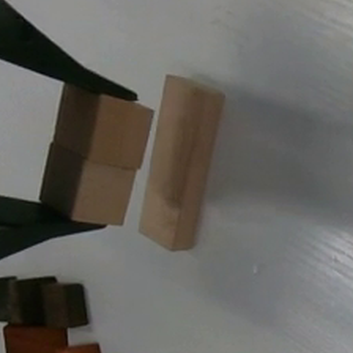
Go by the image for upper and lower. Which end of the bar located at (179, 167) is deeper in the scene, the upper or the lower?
lower
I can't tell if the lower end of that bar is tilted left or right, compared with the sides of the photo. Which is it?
left
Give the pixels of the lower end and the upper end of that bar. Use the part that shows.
(163, 248) and (196, 81)
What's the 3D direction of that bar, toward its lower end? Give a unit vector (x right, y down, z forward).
(-0.22, 0.94, 0.25)
